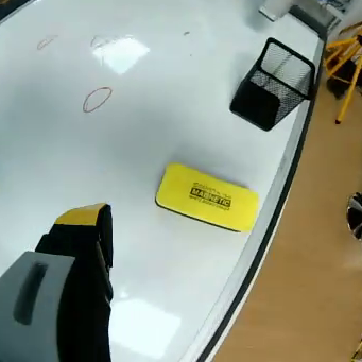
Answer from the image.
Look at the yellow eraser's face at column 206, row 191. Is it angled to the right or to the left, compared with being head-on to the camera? to the right
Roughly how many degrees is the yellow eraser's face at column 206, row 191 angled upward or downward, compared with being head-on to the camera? 11 degrees upward
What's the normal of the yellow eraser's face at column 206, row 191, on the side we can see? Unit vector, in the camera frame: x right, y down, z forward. (0.16, -0.22, -0.96)
